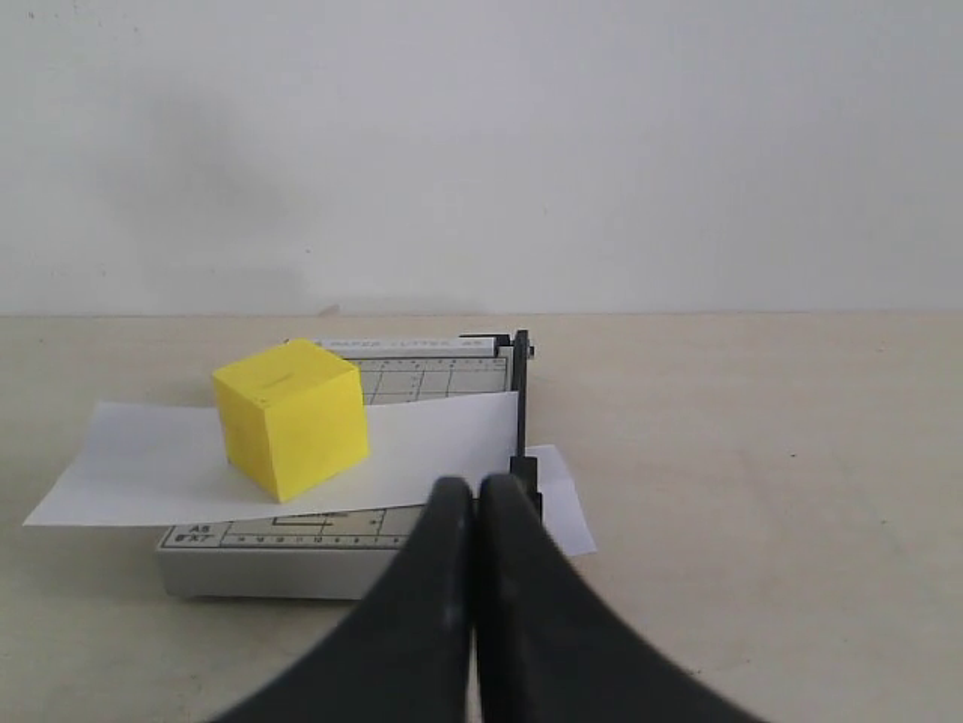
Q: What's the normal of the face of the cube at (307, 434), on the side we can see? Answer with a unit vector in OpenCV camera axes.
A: (0.69, 0.33, -0.64)
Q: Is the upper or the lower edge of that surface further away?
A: lower
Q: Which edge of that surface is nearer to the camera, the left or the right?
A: left
